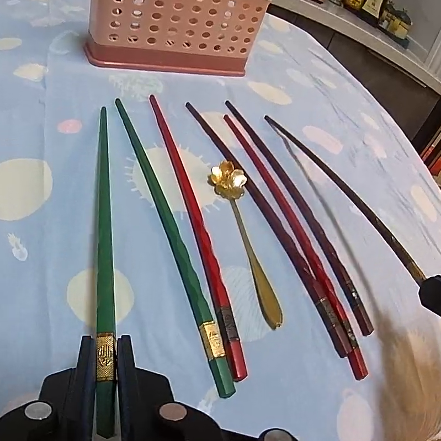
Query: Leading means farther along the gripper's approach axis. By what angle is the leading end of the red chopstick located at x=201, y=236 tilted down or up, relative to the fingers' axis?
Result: up by 44°
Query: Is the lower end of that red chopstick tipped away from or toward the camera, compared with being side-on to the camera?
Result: toward
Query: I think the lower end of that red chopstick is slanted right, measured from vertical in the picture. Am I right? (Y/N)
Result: Y
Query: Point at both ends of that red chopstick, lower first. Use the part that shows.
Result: x=240, y=380 and x=150, y=95
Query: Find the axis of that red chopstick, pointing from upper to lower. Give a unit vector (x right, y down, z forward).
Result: (0.29, 0.80, -0.53)
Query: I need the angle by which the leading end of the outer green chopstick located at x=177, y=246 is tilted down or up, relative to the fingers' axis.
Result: up by 43°
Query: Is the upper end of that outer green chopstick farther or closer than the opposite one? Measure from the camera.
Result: farther
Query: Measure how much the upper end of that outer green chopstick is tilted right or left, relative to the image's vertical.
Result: left by 21°
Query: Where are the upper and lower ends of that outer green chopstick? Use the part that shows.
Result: x=116, y=99 and x=228, y=396
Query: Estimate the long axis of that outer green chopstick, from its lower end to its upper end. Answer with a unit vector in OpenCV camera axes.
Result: (-0.38, -0.78, 0.49)
